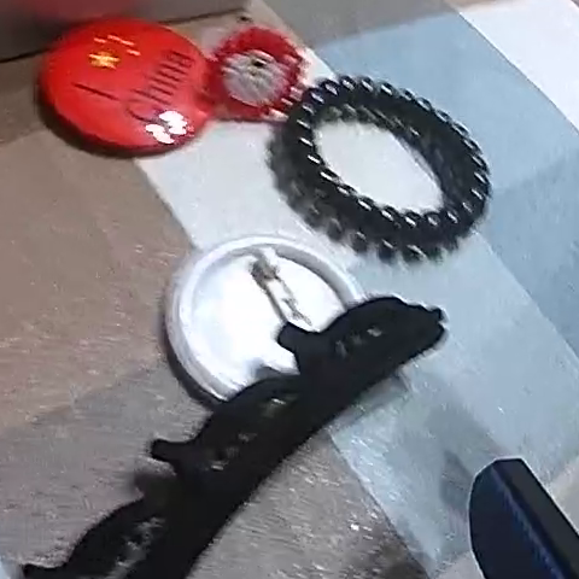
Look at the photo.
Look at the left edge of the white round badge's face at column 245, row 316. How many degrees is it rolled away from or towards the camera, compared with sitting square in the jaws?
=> towards the camera by 10°
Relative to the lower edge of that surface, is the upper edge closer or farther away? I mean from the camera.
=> farther away
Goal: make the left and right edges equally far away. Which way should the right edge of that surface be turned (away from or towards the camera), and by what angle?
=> turn it towards the camera by 16°
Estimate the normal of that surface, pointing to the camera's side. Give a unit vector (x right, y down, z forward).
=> (0.28, -0.55, -0.78)
